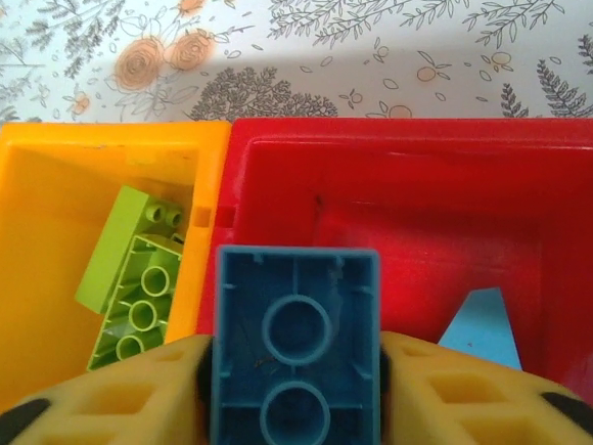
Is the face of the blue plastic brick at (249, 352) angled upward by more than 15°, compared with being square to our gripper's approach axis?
Yes.
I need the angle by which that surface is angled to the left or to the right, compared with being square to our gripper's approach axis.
Right by 2°.
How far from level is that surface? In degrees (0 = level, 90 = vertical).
22°.
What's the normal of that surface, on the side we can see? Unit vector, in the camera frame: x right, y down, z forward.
[0.05, -0.11, -0.99]
